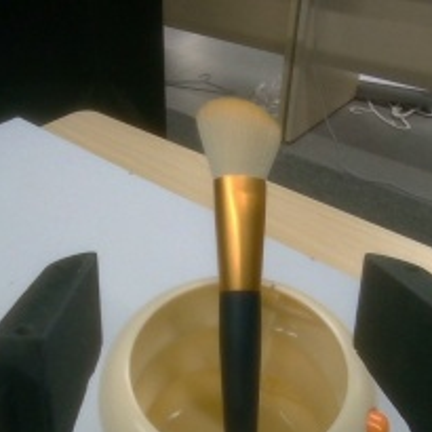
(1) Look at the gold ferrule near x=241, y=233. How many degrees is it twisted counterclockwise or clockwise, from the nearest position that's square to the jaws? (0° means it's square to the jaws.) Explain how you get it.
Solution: Ends: upper x=242, y=175; lower x=239, y=290
Axis, lower to upper (right, down, forward): [0.02, -0.98, 0.18]
Fingers: [-0.07, -0.23, 0.97]
Result: clockwise by 2 deg
